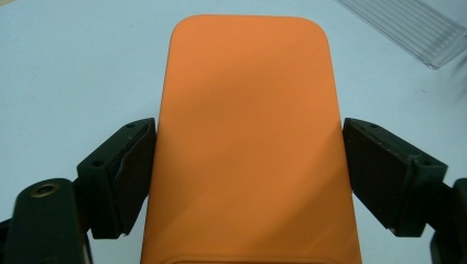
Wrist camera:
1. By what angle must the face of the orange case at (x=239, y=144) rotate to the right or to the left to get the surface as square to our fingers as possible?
turn it left by 2°
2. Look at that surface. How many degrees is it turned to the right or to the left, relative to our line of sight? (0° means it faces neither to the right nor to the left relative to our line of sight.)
right by 3°
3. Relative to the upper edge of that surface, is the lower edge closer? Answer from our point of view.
yes
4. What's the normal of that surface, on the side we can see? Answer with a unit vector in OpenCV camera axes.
(0.03, -0.33, -0.94)
